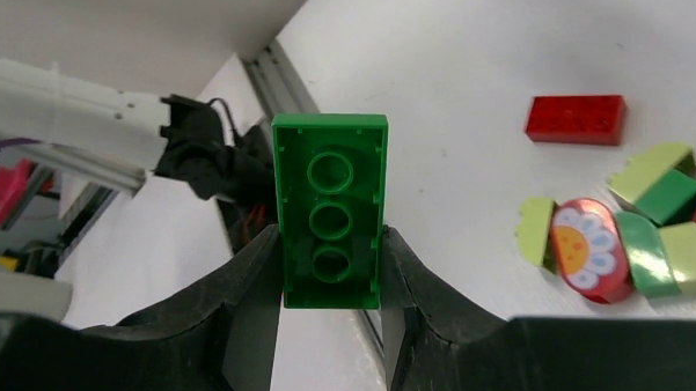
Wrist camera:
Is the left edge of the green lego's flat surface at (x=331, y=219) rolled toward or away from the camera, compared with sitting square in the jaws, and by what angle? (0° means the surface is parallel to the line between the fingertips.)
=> toward by 1 deg
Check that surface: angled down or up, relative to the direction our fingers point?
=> up
